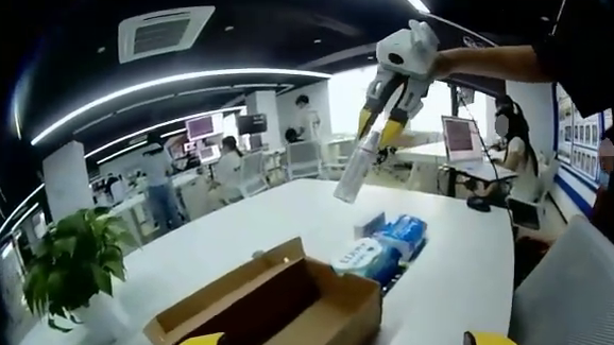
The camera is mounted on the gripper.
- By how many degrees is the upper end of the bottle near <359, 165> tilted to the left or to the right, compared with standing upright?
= Right by 30 degrees.
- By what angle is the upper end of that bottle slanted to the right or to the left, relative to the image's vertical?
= Right by 27 degrees.
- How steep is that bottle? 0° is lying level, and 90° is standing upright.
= 57 degrees.
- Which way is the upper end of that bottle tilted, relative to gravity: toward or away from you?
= Away.
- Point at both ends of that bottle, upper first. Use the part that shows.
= <376, 131> and <342, 200>
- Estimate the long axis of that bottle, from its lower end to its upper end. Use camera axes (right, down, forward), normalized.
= (0.41, -0.91, -0.04)
